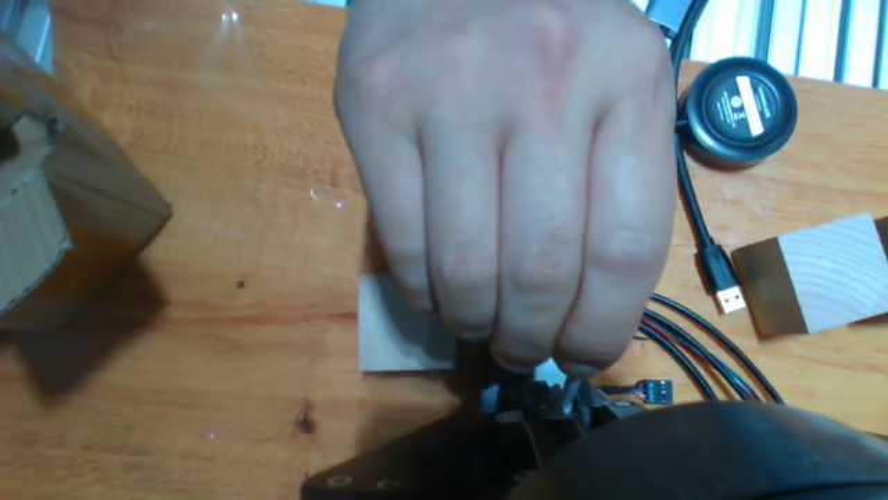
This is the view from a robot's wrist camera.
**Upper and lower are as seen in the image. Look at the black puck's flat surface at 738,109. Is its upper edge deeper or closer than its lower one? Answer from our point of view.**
Deeper.

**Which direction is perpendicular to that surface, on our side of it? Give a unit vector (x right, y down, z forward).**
[-0.05, -0.15, -0.99]

